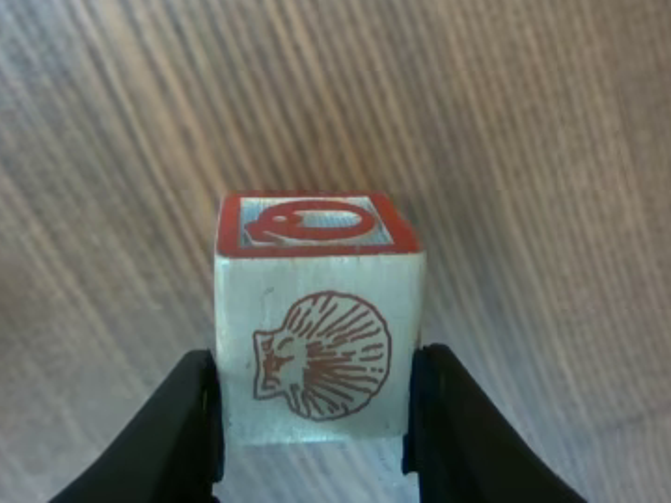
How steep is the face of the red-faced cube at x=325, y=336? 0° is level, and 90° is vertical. 4 degrees.
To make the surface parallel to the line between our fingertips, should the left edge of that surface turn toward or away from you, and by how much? Turn it 4 degrees away from me.
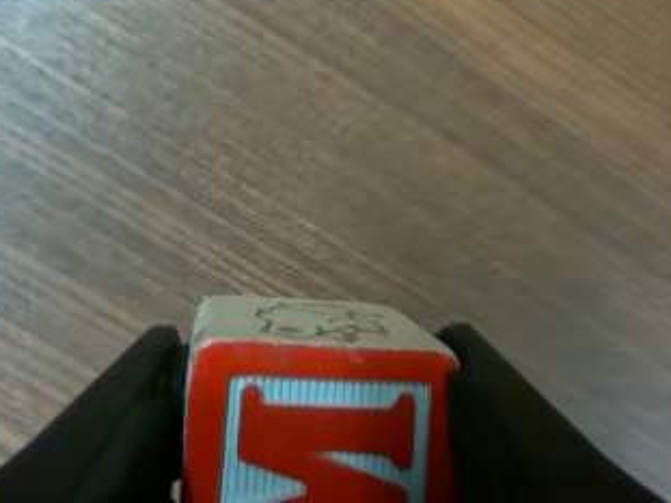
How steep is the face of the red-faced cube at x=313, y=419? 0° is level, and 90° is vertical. 3 degrees.
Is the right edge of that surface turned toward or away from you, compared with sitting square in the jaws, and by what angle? 5 degrees away from me.
